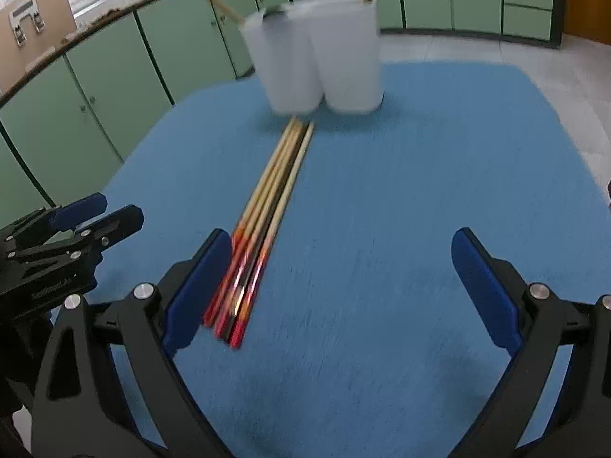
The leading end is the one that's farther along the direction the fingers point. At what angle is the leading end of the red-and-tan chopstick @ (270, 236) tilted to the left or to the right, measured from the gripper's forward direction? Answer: 10 degrees to the right.
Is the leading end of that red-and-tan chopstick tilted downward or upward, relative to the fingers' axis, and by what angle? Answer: 27 degrees upward.
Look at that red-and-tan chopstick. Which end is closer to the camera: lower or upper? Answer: The lower end.
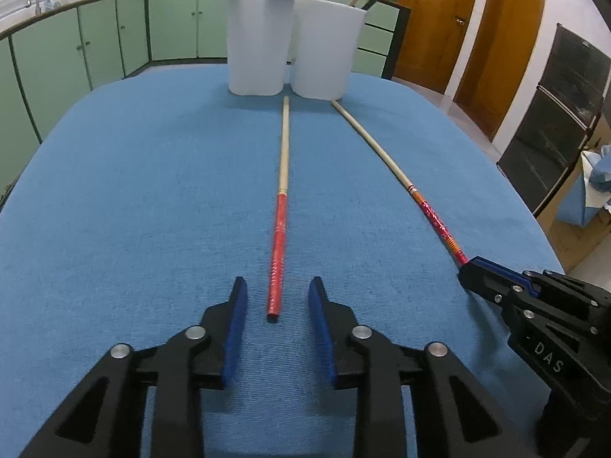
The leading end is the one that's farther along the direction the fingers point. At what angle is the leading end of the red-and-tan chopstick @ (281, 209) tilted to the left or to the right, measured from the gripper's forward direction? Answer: 4 degrees to the right.
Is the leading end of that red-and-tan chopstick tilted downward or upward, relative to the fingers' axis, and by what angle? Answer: 36 degrees upward.
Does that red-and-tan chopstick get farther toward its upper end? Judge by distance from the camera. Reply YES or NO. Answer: YES
